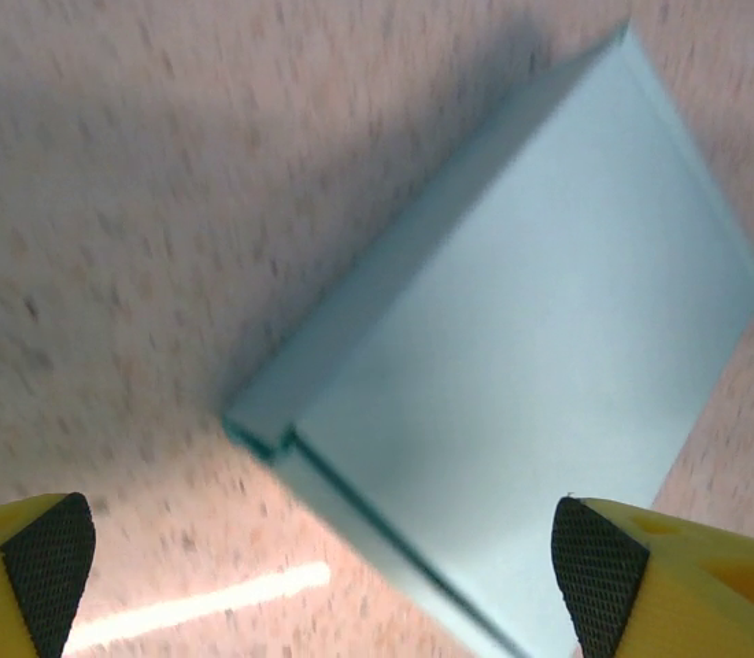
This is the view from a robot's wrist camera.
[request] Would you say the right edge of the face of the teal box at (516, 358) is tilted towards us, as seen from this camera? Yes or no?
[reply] no
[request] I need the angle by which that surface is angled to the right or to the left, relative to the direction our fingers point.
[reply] right by 29°
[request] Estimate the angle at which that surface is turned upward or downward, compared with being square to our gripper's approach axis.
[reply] up by 28°
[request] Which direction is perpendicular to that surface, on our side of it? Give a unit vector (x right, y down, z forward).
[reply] x=0.52, y=-0.01, z=-0.85
